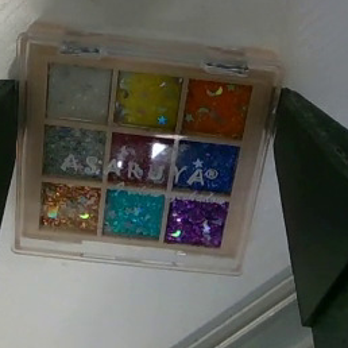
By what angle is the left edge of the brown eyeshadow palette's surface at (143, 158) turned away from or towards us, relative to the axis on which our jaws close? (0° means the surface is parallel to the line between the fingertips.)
towards by 1°
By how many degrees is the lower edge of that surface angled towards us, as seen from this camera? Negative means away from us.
-31
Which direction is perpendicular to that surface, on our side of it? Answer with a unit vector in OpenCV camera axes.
(0.02, 0.54, -0.84)
